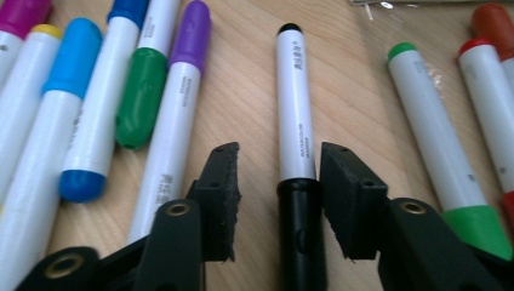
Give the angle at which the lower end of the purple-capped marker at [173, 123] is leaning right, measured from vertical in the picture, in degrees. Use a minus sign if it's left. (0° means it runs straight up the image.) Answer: -13
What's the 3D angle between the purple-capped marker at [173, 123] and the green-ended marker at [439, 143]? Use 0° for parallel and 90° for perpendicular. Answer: 7°
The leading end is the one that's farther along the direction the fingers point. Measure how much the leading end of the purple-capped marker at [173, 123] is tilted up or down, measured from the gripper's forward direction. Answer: up by 46°
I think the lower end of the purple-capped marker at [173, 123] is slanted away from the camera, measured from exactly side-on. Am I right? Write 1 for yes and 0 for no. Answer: 0
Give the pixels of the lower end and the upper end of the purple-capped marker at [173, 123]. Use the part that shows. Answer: [145, 244] and [203, 2]
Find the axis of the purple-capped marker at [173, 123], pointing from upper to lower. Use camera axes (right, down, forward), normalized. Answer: x=-0.07, y=0.90, z=-0.43
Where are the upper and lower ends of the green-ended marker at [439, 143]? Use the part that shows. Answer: [398, 44] and [488, 260]
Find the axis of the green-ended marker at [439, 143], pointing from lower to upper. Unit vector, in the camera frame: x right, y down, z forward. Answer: x=-0.05, y=-0.89, z=0.46
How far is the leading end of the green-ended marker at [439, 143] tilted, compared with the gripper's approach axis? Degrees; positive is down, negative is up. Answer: -45
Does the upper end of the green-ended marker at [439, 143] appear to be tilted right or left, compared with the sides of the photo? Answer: left
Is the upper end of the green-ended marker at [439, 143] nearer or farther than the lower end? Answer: farther
